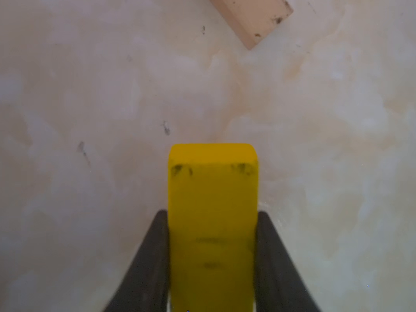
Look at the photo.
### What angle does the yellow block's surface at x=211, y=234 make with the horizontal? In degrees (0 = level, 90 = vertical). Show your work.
Normal (right, down, forward): [0.02, 0.26, -0.96]
Up: [0.09, 0.16, -0.98]
Result: 7°

